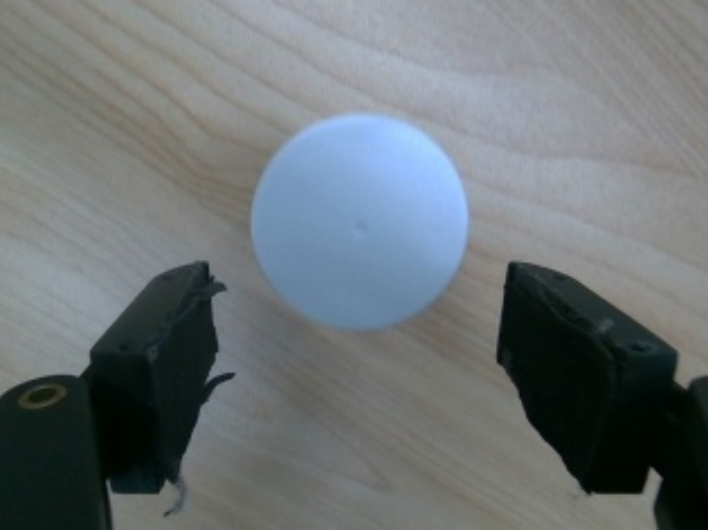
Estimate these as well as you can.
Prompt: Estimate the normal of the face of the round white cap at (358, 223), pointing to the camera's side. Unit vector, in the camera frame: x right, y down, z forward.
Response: [0.08, 0.24, -0.97]

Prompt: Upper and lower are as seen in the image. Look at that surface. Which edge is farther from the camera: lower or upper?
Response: Lower.

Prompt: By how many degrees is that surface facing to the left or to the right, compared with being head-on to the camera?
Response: Right by 5 deg.

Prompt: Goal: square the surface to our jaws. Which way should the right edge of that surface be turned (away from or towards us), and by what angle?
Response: 0 deg.

